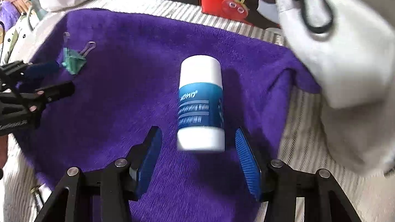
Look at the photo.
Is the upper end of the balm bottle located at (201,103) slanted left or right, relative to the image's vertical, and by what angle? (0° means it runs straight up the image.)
1° right

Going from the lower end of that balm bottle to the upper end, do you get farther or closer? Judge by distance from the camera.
Farther

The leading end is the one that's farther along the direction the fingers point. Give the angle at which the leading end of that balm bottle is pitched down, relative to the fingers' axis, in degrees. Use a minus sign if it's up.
-49

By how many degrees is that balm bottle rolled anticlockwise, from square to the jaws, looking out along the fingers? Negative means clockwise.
-2

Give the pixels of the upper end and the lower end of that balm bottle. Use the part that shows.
(202,55) and (201,152)

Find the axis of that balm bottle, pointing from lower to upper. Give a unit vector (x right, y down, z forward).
[0.03, -0.95, 0.30]

